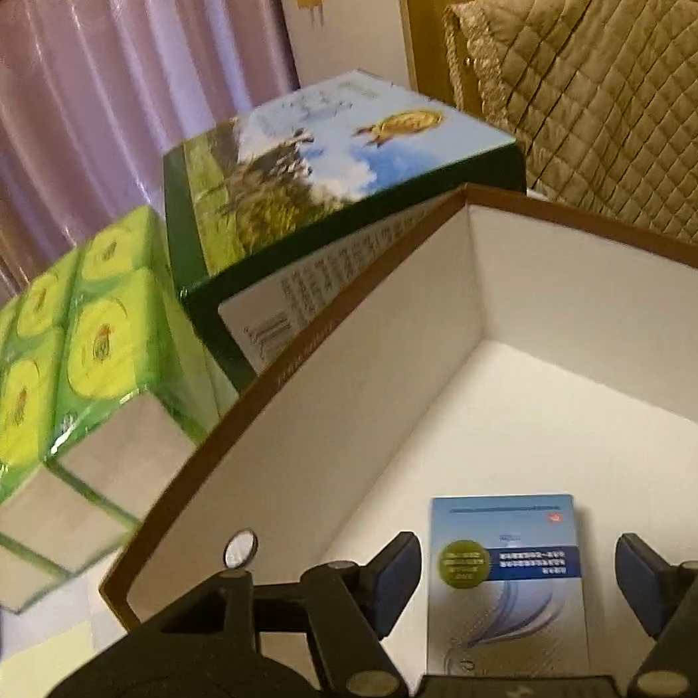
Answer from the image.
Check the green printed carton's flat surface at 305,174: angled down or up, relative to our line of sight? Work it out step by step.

Normal (right, down, forward): (-0.29, -0.65, -0.70)
Result: up

